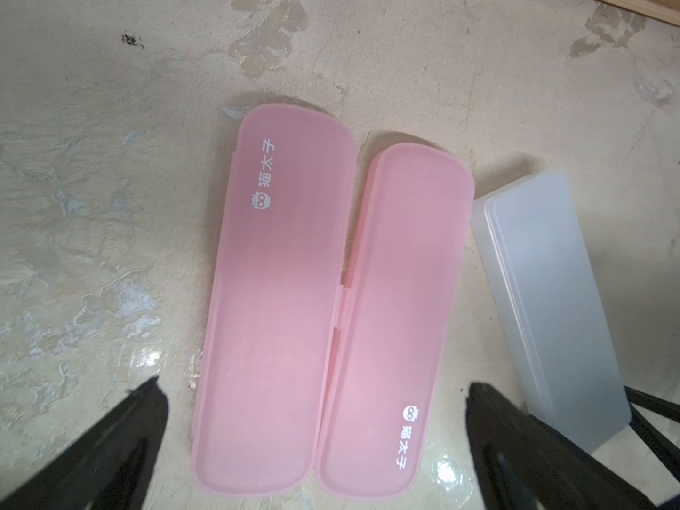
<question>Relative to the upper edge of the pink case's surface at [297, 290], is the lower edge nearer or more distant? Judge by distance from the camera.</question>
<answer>More distant.</answer>
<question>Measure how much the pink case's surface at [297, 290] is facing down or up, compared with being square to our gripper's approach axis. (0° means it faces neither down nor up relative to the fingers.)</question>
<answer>Up by 26°.</answer>
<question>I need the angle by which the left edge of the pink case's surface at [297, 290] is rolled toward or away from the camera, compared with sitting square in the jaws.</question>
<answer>Toward the camera by 14°.</answer>
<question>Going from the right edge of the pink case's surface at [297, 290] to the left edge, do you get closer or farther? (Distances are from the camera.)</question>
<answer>Closer.</answer>
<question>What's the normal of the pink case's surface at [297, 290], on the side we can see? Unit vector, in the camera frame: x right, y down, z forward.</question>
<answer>(0.30, 0.11, -0.95)</answer>
